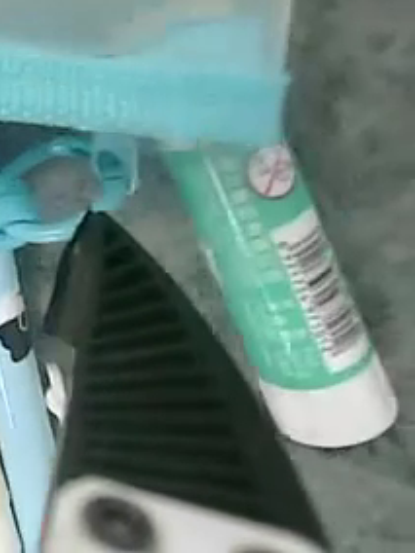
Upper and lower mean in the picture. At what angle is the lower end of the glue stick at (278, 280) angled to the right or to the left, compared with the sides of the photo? 21 degrees right
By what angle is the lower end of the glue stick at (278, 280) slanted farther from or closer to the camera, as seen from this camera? 17 degrees farther
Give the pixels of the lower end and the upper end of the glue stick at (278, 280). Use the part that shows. (343, 447) and (219, 130)
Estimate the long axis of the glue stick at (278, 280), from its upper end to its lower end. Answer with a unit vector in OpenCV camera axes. (0.30, 0.92, 0.27)
